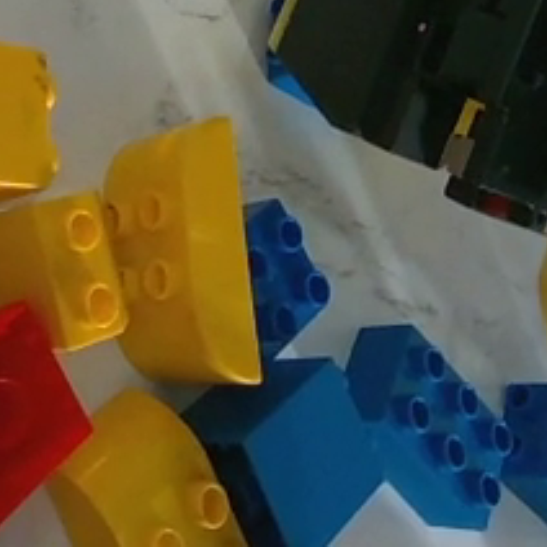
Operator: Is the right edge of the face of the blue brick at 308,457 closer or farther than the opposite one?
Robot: Farther
